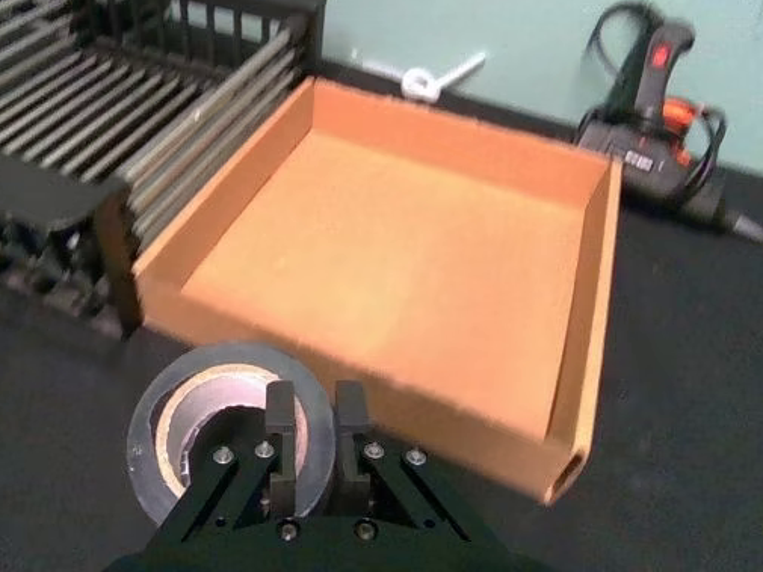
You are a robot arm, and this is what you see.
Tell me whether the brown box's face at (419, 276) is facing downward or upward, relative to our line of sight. up
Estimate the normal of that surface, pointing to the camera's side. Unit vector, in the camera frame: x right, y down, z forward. x=0.12, y=-0.67, z=-0.74
